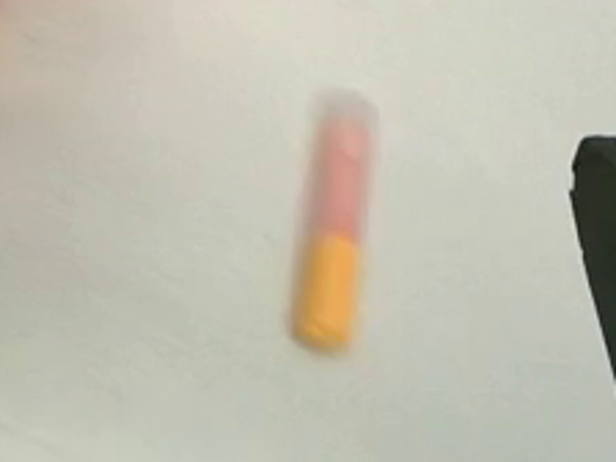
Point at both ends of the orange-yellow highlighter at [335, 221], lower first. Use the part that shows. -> [321, 350] and [349, 97]
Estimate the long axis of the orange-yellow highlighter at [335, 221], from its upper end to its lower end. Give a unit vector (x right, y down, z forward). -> (-0.12, 0.87, -0.47)
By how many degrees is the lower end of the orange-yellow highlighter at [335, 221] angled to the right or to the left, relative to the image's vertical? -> To the left by 6 degrees
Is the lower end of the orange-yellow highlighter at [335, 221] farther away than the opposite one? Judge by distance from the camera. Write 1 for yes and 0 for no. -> 0
